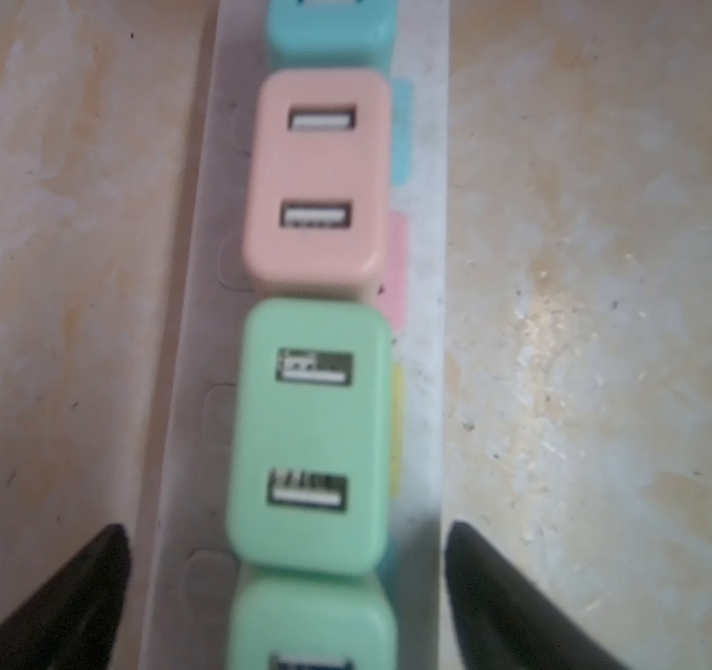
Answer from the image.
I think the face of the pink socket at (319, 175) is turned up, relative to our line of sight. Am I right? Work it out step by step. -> Normal (right, down, forward): (0.09, -0.18, -0.98)
Result: Yes.
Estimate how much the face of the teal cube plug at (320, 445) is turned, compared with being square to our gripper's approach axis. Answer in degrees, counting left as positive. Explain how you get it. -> Normal (right, down, forward): (0.14, -0.17, -0.98)
Fingers: (-0.17, -0.46, 0.87)
Result: 3
